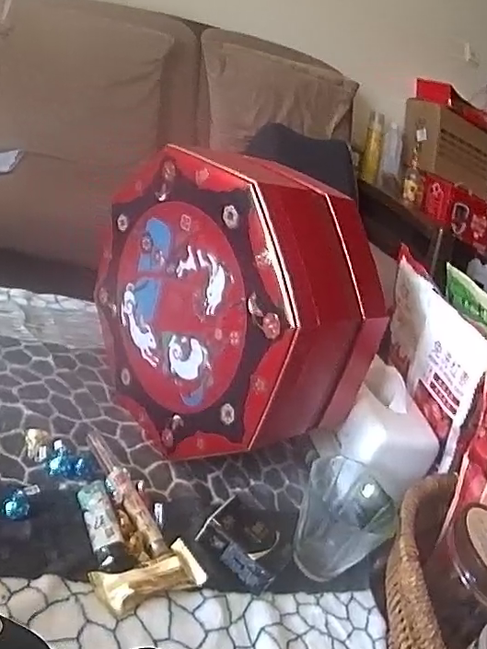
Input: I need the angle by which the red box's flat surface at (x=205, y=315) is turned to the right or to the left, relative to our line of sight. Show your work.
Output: Normal (right, down, forward): [-0.66, 0.06, -0.75]
Result: left by 45°
